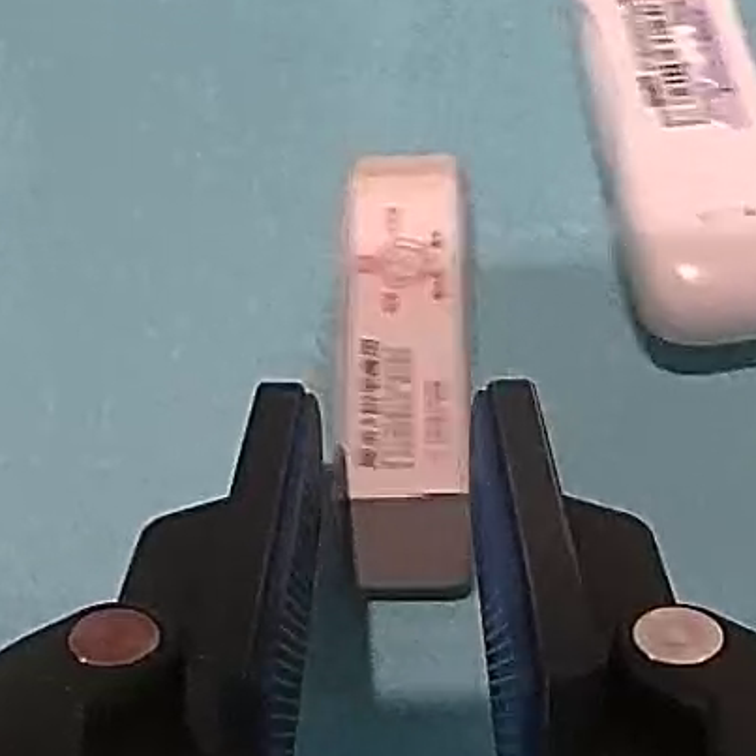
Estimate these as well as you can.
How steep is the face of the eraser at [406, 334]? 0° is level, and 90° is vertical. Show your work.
Normal (right, down, forward): x=-0.11, y=-0.52, z=-0.85
Up: x=-0.09, y=-0.42, z=-0.90
Result: 7°
